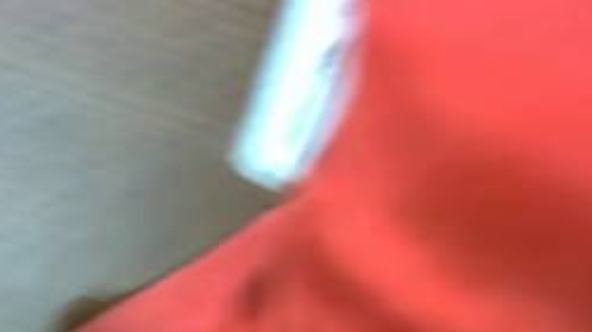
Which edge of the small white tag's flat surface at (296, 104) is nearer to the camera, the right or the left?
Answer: Right.
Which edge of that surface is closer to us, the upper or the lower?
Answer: Upper.
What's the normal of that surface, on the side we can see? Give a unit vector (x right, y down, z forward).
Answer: (-0.14, 0.44, -0.89)
